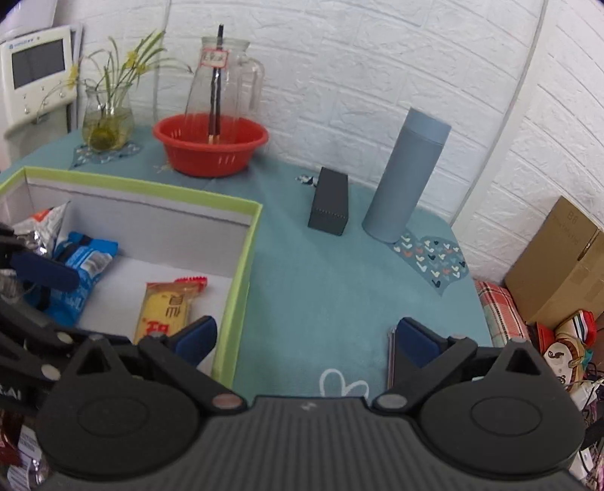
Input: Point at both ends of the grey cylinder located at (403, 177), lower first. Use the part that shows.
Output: (376, 239) and (428, 115)
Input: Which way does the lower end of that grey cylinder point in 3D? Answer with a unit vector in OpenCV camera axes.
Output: x=-0.22, y=0.77, z=0.60
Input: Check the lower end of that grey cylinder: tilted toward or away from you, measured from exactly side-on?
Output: away from me
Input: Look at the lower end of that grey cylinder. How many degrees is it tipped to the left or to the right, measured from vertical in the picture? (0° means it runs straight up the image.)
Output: 23 degrees to the left
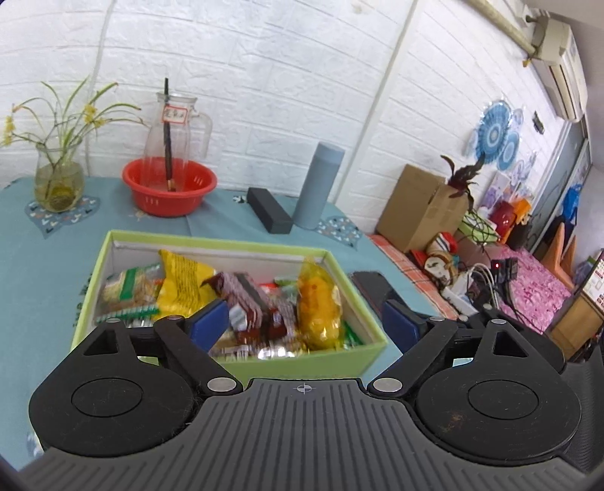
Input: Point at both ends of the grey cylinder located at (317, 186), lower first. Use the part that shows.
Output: (303, 228) and (331, 144)
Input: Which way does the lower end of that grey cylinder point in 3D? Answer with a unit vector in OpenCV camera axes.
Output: x=-0.28, y=0.83, z=0.49
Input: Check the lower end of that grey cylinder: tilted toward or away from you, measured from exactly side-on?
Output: away from me
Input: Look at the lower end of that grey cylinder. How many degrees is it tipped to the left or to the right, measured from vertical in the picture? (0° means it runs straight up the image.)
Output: 18 degrees to the left
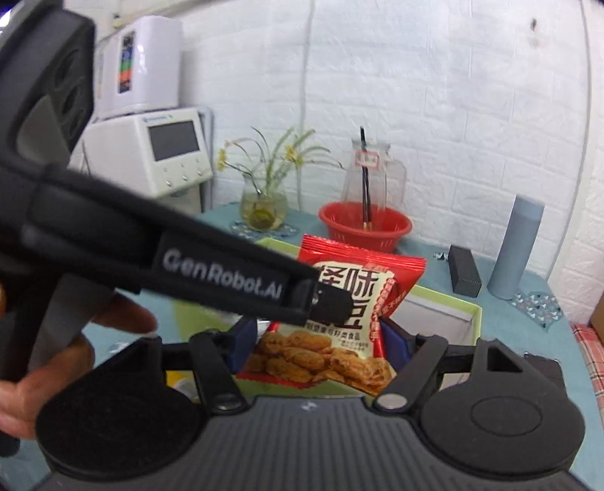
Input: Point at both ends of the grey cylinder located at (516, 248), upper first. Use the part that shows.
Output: (531, 198) and (498, 297)
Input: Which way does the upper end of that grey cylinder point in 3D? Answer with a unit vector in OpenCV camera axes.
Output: x=0.05, y=-0.91, z=-0.42
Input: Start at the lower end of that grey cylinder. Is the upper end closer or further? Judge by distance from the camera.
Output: closer
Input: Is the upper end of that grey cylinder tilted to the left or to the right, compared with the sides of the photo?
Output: to the right
